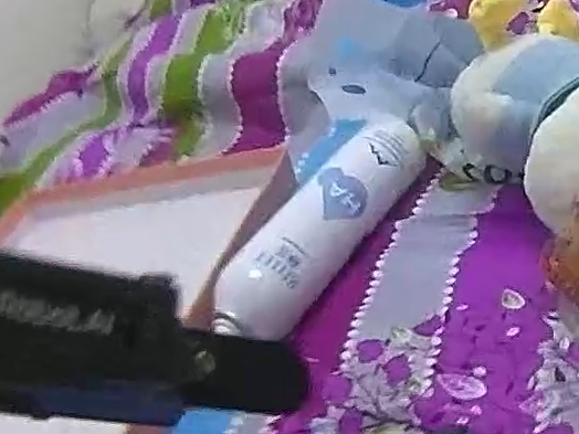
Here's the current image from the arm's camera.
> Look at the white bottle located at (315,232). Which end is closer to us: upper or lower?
Lower
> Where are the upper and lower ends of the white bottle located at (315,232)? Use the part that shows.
(411,128) and (224,339)
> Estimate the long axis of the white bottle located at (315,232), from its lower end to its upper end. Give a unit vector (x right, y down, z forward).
(0.57, -0.58, 0.58)
